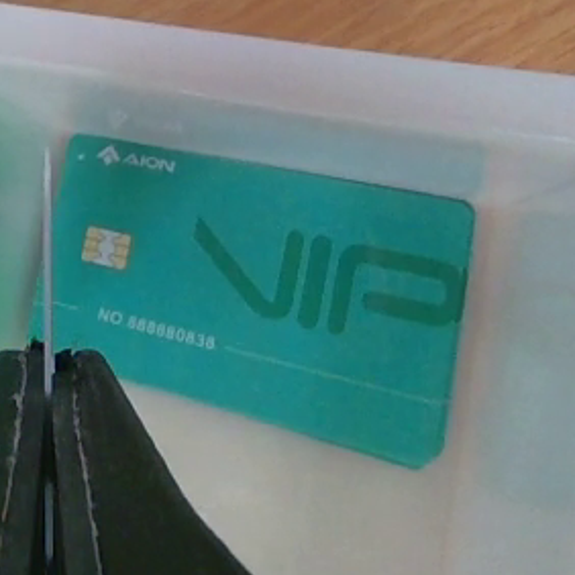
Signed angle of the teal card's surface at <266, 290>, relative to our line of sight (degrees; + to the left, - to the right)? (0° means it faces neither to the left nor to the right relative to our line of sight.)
2
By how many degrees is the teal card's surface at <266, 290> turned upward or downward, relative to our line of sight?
3° downward
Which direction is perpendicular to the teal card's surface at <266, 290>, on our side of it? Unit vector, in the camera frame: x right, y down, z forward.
[0.00, 0.06, -1.00]
